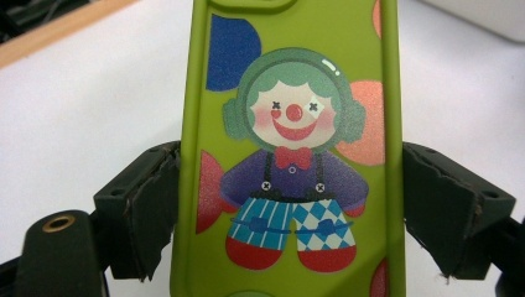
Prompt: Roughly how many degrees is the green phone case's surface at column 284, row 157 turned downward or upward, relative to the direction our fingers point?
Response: Upward by 26°

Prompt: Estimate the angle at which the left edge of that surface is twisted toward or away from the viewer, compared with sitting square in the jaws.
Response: Away from the viewer by 1°

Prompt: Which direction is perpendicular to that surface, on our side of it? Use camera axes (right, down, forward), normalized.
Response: x=-0.02, y=-0.14, z=-0.99

